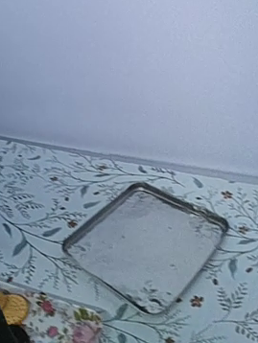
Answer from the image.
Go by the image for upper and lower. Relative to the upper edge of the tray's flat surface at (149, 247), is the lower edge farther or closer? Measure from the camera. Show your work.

Normal (right, down, forward): (-0.06, -0.79, -0.61)
Result: closer

